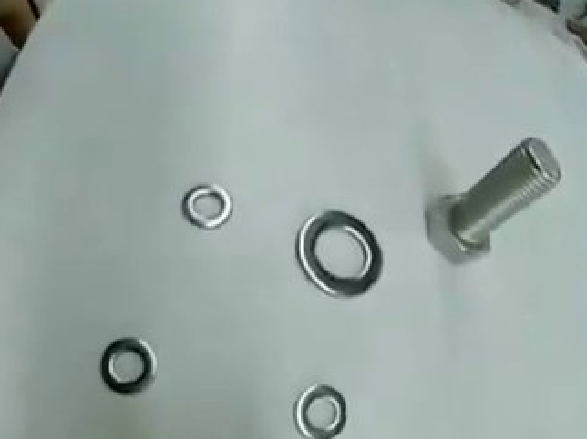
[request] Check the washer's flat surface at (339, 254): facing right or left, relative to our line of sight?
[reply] Right
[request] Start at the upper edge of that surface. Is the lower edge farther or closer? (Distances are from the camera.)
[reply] Closer
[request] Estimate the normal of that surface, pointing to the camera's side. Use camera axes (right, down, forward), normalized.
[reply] x=0.24, y=-0.49, z=-0.84
